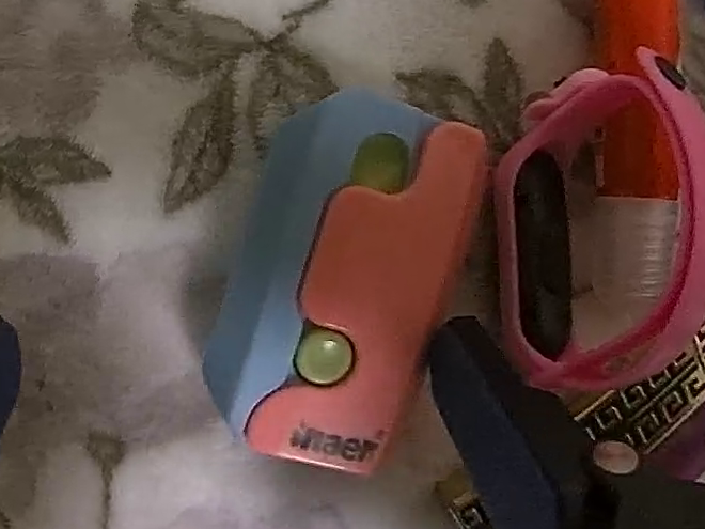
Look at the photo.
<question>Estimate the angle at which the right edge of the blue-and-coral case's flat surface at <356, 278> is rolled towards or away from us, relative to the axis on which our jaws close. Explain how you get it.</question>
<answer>Normal (right, down, forward): (0.17, 0.05, -0.98)
Line between the fingertips: (0.98, -0.01, 0.21)
Result: Towards us by 3 deg.</answer>
